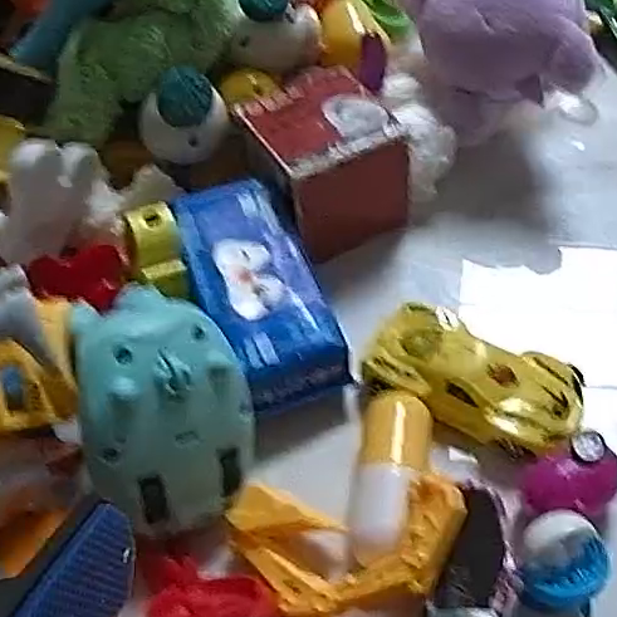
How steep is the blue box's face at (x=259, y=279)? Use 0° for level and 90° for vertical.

14°

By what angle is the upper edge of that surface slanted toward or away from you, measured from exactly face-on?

away by 32°

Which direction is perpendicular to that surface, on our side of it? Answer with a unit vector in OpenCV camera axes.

[0.08, -0.50, -0.86]

